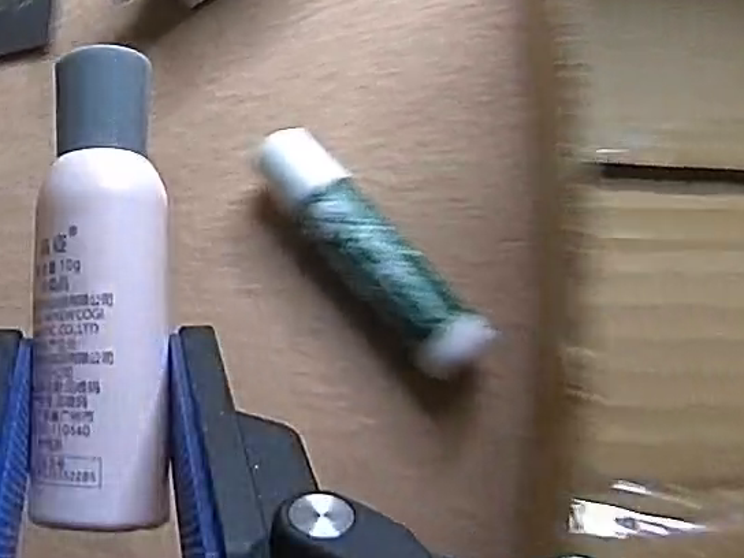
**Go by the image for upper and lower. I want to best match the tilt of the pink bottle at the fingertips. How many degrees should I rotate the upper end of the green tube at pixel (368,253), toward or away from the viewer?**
turn it away from the viewer by 3 deg

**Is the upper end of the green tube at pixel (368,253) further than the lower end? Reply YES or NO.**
YES

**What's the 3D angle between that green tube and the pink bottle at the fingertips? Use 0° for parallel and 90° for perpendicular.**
35 deg

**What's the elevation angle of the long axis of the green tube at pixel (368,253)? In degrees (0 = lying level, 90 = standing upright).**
0 deg

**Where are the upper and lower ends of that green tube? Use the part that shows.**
(264,139) and (470,368)

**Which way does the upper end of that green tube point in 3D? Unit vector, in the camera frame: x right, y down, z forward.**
[-0.65, -0.72, 0.23]

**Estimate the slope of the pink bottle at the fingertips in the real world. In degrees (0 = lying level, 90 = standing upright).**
2 deg

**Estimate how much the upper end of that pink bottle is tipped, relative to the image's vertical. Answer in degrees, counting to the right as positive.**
1

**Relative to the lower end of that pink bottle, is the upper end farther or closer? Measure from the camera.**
farther

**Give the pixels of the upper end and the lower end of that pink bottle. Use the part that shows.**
(102,45) and (93,531)

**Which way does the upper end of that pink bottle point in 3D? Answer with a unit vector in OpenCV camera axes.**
[-0.10, -0.96, 0.27]

